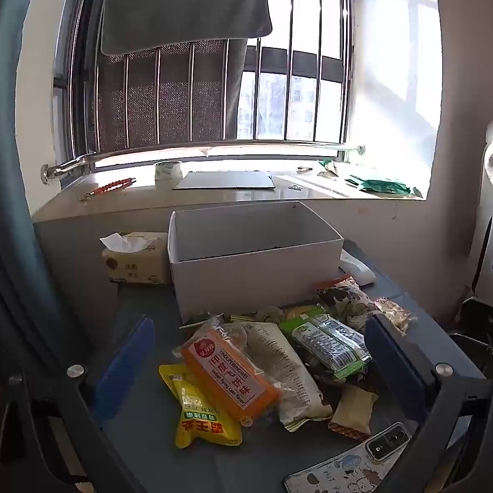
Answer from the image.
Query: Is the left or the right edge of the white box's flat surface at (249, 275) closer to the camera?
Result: left
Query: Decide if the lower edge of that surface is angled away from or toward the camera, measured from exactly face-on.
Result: away
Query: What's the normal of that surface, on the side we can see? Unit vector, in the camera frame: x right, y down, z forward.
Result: (0.29, 0.47, -0.83)
